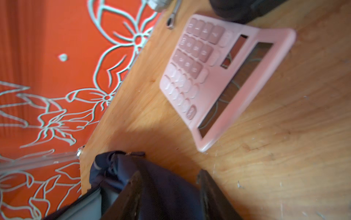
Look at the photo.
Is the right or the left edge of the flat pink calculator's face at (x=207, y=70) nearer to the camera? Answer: right
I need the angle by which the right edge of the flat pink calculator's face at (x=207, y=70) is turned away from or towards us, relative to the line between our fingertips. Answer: towards by 51 deg
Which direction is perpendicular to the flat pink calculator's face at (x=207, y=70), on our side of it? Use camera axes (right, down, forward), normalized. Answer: (-0.75, -0.12, -0.66)
